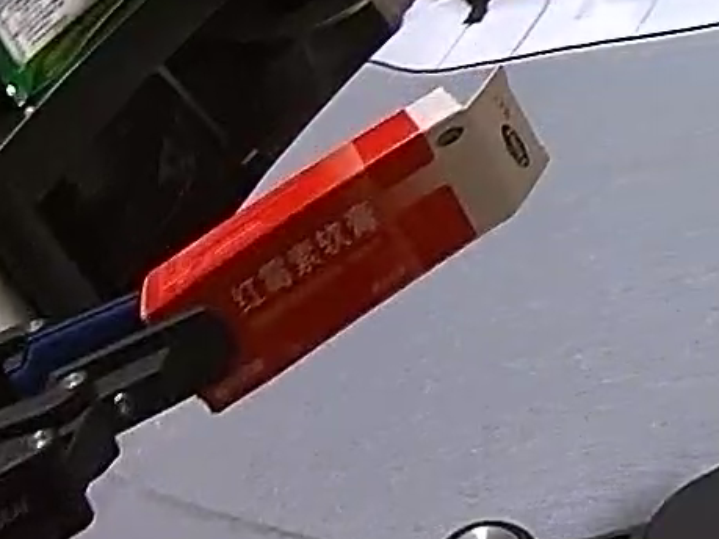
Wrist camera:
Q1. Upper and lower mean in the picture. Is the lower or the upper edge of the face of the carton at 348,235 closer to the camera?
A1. Upper.

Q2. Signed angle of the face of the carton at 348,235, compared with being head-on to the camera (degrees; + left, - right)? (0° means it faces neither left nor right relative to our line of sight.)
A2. -10

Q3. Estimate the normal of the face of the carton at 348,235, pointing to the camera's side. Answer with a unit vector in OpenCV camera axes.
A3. x=0.18, y=0.37, z=-0.91

